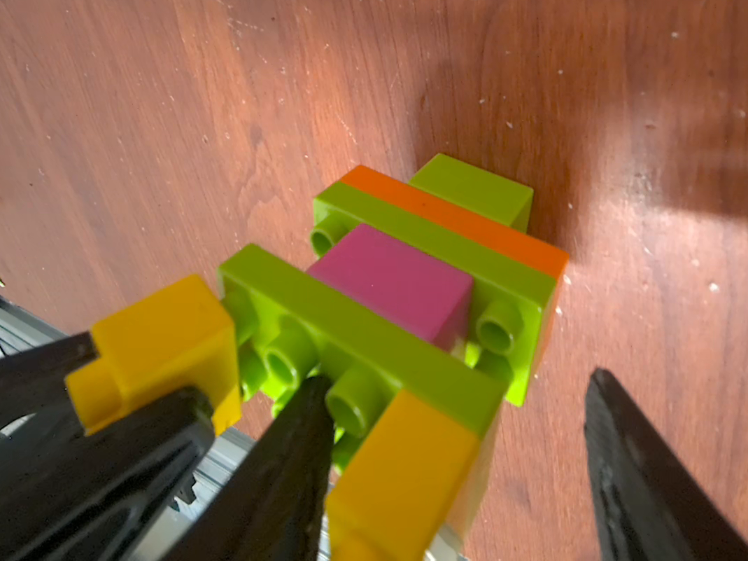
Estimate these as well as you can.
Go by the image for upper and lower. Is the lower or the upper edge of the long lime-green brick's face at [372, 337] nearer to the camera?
lower

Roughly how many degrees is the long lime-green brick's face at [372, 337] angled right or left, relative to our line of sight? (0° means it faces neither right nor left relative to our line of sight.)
5° left

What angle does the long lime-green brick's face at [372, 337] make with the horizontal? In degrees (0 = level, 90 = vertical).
82°

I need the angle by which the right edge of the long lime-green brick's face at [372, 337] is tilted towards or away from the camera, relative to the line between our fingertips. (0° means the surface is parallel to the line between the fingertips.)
4° away

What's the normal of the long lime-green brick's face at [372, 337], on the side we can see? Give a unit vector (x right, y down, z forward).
x=-0.06, y=-0.61, z=-0.79

